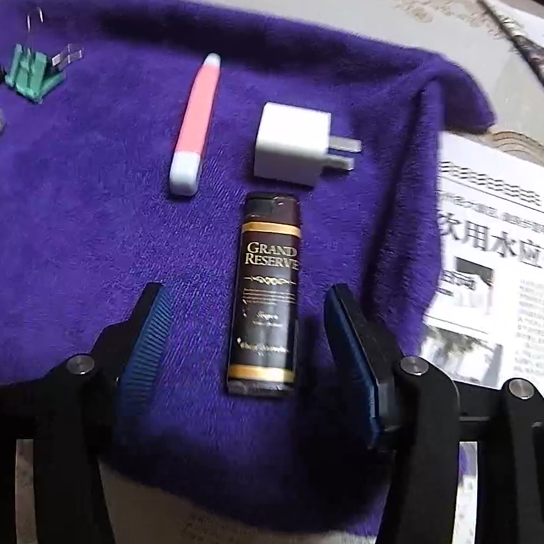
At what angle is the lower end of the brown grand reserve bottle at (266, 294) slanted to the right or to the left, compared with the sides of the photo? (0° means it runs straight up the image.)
1° to the left.
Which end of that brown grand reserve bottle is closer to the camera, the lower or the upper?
The lower end.
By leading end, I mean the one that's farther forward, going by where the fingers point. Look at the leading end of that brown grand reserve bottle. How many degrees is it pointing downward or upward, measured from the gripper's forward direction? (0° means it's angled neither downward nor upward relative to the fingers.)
42° upward.
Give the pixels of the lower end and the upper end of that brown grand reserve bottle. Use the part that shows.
(263, 396) and (267, 192)
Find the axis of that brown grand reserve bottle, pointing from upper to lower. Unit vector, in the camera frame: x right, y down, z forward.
x=-0.01, y=0.93, z=-0.37
